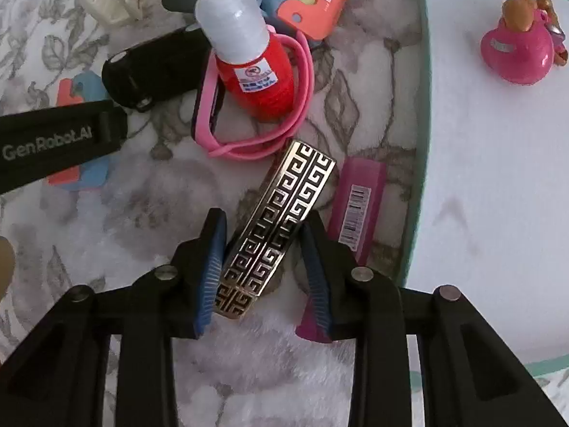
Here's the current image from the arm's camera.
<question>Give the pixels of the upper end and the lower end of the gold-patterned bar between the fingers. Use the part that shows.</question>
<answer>(313, 147) and (222, 315)</answer>
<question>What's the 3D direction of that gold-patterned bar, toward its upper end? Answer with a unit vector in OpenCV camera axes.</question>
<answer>x=0.46, y=-0.89, z=-0.07</answer>
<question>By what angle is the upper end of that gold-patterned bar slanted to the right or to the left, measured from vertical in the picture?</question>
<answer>28° right</answer>
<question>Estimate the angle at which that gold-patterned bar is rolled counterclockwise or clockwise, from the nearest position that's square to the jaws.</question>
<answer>29° CW</answer>
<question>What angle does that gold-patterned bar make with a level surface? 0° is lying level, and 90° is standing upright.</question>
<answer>3°</answer>
